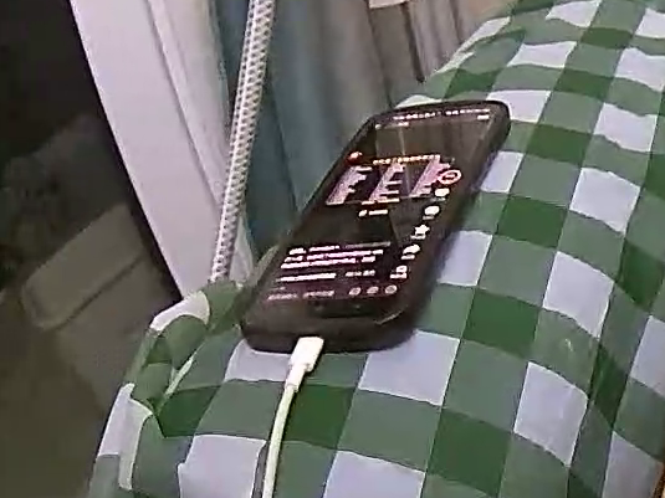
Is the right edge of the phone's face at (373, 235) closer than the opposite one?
Yep.
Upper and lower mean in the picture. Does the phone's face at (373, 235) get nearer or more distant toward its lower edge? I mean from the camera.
Nearer.
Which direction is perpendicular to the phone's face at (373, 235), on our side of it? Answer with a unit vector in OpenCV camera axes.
x=-0.30, y=-0.80, z=-0.52
